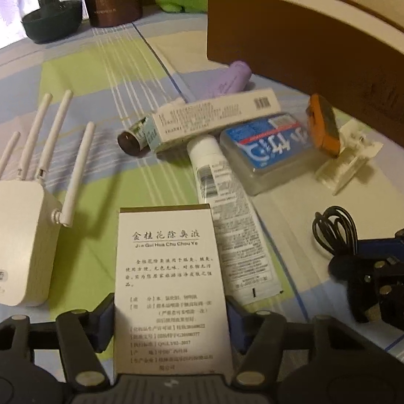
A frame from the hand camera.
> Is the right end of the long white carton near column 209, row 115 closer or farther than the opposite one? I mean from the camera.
Farther
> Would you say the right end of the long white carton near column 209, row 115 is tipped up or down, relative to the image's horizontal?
Up
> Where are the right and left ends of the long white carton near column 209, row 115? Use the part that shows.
column 283, row 98 and column 136, row 139
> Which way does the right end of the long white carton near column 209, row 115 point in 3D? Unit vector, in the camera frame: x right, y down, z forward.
(0.86, -0.37, 0.34)
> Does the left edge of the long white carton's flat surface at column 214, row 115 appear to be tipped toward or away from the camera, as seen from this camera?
Toward the camera
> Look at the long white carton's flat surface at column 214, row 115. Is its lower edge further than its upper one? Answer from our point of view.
No
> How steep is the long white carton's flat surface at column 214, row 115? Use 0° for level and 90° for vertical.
30 degrees
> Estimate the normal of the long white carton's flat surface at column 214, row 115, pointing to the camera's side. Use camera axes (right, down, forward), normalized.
(0.34, -0.11, -0.93)
